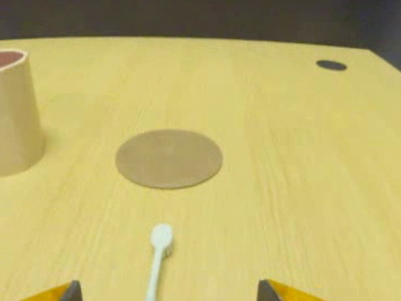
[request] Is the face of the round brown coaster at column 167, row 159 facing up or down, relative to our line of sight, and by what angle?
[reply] up by 54°
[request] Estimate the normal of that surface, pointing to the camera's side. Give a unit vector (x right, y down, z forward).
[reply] (0.03, -0.83, -0.56)
